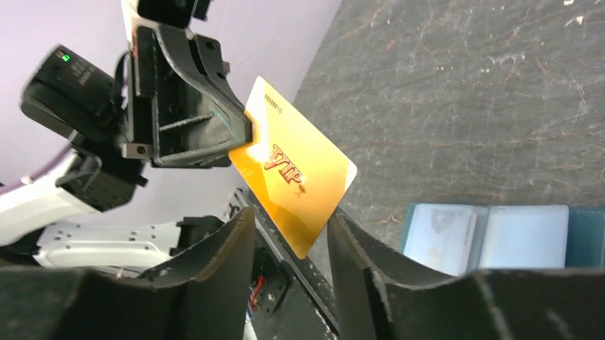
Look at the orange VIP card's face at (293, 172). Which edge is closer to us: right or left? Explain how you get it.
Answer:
Normal (right, down, forward): x=-0.68, y=-0.06, z=-0.73
Result: The right edge.
